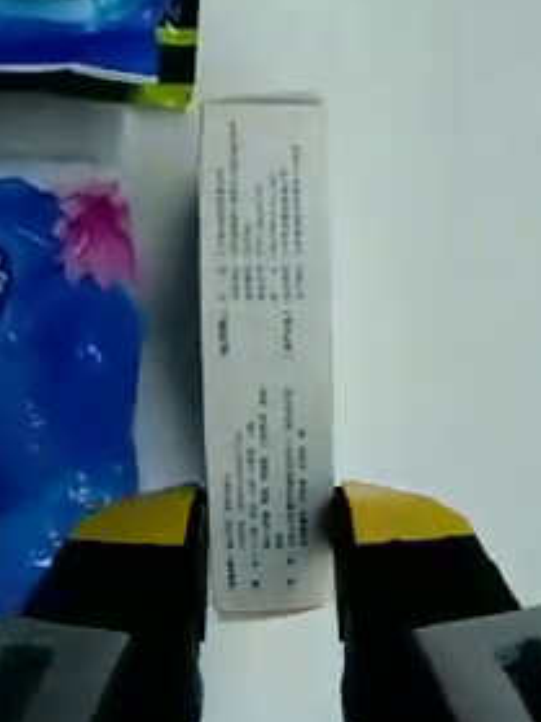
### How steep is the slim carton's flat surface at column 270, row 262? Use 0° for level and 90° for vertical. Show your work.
Normal (right, down, forward): (0.11, 0.12, -0.99)
Up: (0.22, 0.10, -0.97)
Result: 7°

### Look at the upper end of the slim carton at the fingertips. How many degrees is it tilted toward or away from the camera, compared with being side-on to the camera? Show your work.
Ends: upper column 267, row 94; lower column 267, row 620
Axis, lower to upper (right, down, forward): (0.00, -1.00, -0.06)
Result: toward by 4°

